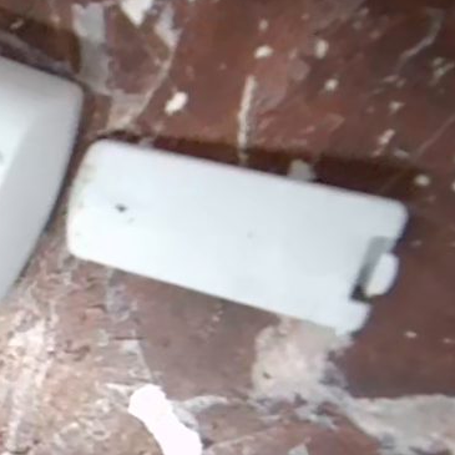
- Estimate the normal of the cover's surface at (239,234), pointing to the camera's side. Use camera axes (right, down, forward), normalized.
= [-0.14, 0.17, -0.98]
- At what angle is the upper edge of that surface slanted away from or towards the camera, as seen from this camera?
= 10° towards
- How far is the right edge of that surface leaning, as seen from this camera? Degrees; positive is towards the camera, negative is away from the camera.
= 7
